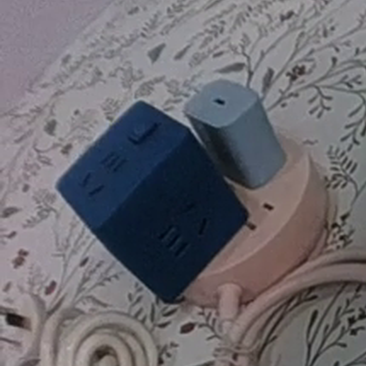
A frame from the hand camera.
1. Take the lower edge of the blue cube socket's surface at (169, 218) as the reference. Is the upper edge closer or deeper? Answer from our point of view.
closer
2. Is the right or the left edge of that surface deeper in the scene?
right
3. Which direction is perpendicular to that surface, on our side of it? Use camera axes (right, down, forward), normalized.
(0.48, 0.32, -0.82)
